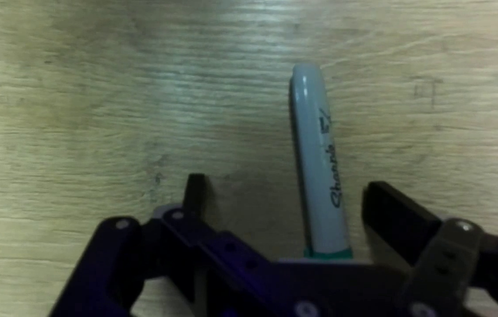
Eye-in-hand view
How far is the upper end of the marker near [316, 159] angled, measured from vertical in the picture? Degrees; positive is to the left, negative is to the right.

7

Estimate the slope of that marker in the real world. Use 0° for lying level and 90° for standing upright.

4 degrees

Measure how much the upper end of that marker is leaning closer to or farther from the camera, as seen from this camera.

2 degrees farther from the camera

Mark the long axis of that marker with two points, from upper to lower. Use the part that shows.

[305, 62] and [328, 258]

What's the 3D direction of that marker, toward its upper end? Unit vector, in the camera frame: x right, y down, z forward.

(-0.10, -0.99, 0.06)

